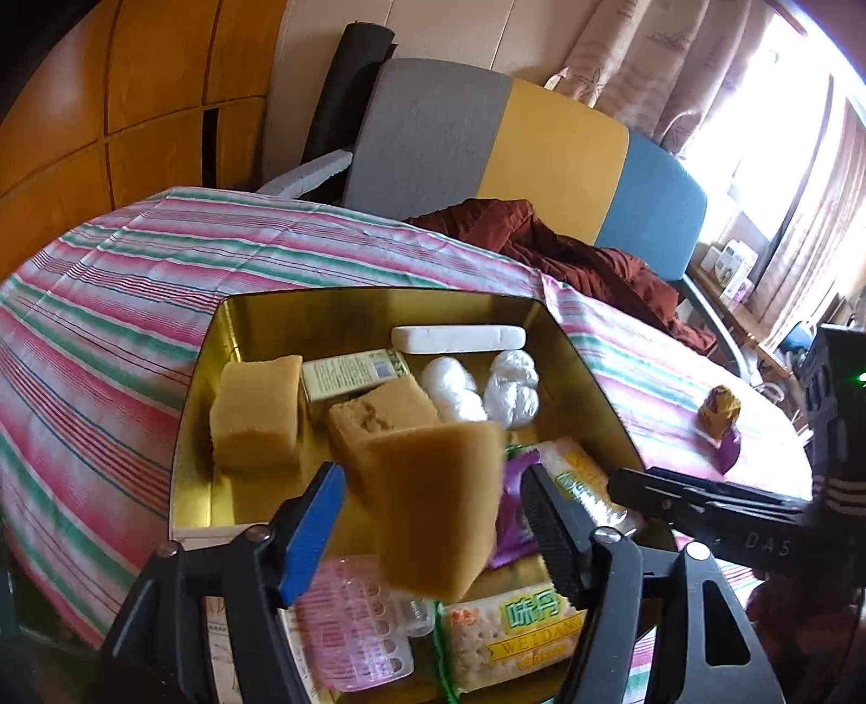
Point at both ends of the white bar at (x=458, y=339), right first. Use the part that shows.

(x=525, y=338) and (x=391, y=341)

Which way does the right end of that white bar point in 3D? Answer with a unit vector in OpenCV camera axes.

(0.95, -0.04, 0.32)

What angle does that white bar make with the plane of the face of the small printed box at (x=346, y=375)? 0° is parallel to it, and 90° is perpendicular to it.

2°

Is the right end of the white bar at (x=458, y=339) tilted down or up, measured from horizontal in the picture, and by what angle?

Up by 2°

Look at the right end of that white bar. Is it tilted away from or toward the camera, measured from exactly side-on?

Away

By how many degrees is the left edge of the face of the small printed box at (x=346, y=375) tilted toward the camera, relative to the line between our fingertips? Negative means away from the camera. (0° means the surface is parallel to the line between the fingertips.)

12

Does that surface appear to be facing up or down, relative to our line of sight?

Up

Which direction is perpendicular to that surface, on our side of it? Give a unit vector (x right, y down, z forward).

(0.23, -0.69, -0.69)

